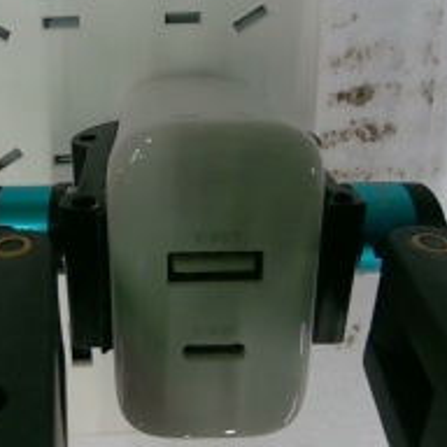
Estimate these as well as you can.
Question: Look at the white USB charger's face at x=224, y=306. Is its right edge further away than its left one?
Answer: Yes.

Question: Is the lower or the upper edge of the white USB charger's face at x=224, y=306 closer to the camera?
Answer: Upper.

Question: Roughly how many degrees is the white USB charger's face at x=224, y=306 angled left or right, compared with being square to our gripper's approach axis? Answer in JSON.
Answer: {"direction": "left", "degrees": 1}

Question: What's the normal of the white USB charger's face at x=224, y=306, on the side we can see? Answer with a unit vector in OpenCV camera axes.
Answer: (0.14, 0.36, -0.92)

